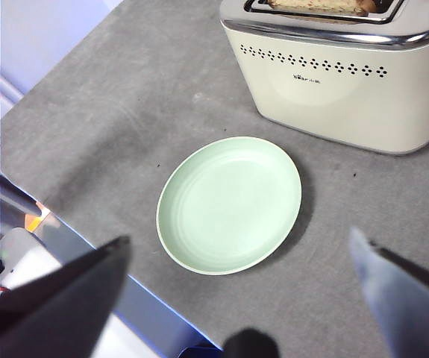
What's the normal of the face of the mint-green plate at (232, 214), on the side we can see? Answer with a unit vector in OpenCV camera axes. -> [-0.40, -0.52, -0.76]
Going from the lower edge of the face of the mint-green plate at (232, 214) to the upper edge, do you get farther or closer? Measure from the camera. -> farther
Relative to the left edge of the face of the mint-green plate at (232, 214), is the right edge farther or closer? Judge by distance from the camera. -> closer
